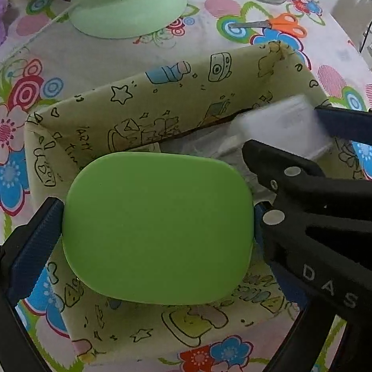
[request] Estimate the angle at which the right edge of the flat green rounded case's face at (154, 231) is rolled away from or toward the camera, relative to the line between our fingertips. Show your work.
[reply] Normal (right, down, forward): [0.11, -0.13, -0.99]
Line between the fingertips: [0.99, -0.01, 0.13]
Result: 1 degree toward
